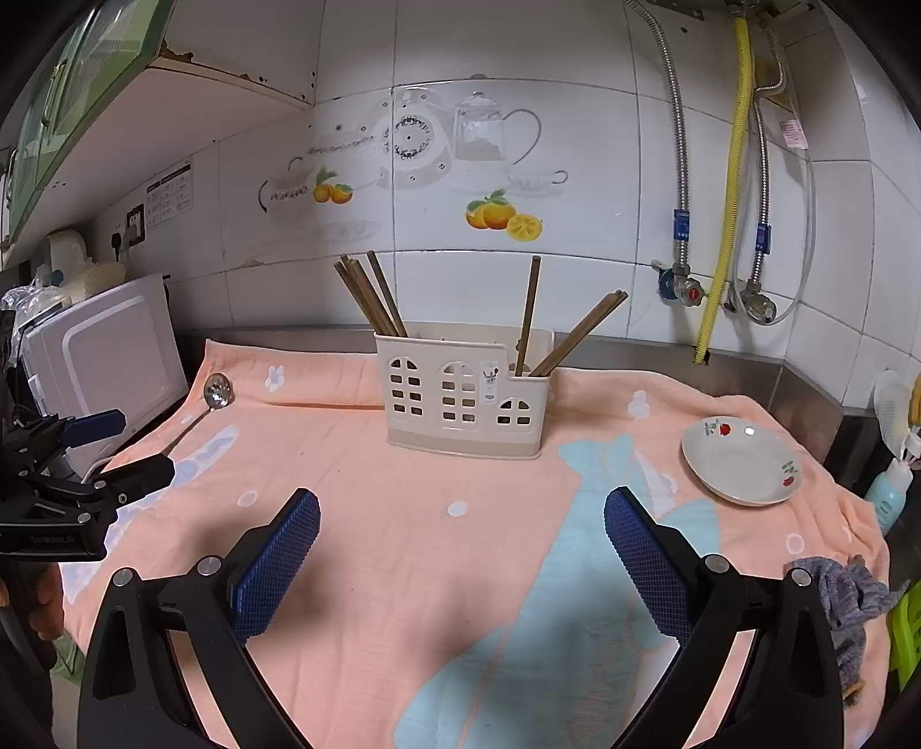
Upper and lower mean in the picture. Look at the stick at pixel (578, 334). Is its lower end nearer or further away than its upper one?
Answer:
further away
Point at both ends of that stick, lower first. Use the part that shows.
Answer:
(533, 379) and (622, 289)
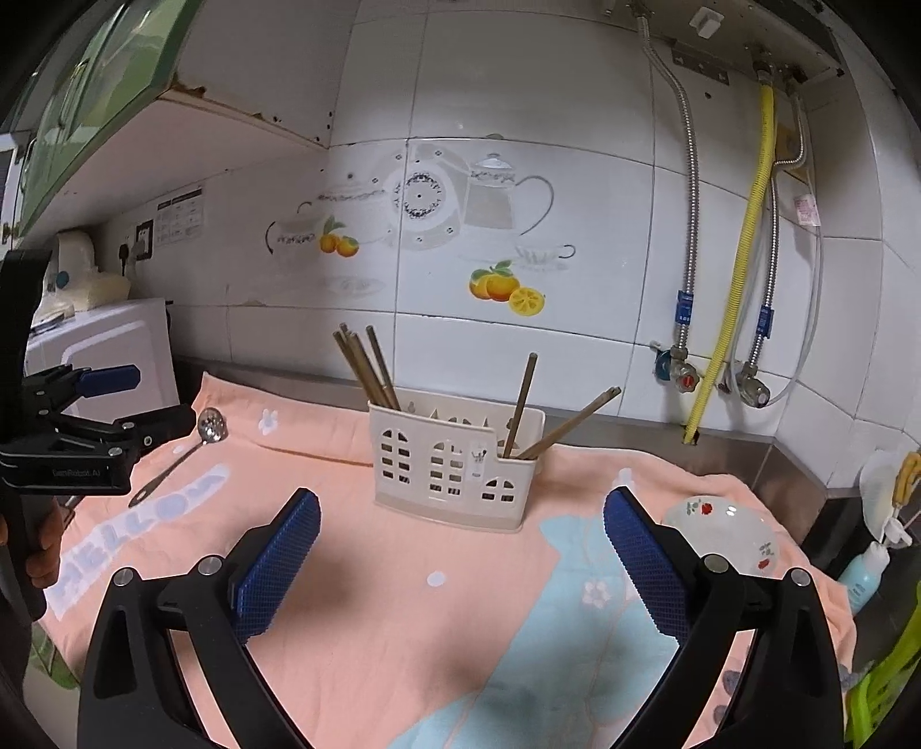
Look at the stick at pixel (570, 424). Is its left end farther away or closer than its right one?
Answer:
farther away
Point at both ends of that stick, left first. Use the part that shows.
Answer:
(520, 461) and (618, 386)
